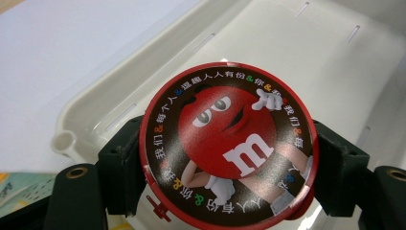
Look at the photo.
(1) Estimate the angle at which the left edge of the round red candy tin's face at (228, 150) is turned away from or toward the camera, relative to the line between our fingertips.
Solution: toward by 1 deg
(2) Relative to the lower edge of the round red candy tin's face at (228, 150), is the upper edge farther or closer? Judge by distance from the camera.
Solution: farther
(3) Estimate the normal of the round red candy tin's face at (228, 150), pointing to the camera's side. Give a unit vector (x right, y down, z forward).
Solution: x=0.02, y=-0.40, z=-0.91
